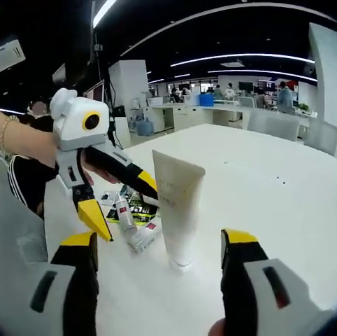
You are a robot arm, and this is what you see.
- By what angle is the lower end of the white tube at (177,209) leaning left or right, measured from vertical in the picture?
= right by 1 deg
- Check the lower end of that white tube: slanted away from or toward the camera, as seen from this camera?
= away from the camera
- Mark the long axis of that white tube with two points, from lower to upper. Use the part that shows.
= (177,270) and (175,149)
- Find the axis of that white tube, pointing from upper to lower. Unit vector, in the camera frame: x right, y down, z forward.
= (0.06, 0.92, 0.38)
